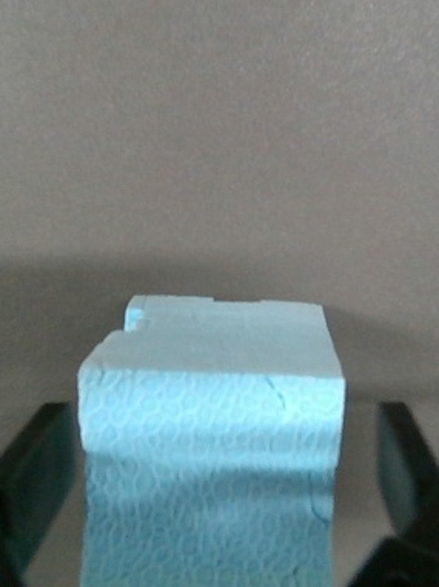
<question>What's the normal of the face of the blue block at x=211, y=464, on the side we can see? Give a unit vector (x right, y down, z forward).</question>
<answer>x=-0.03, y=0.20, z=-0.98</answer>
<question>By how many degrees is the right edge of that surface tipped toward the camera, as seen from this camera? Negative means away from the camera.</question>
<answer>2</answer>
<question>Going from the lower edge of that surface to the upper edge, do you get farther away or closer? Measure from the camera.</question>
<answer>closer</answer>
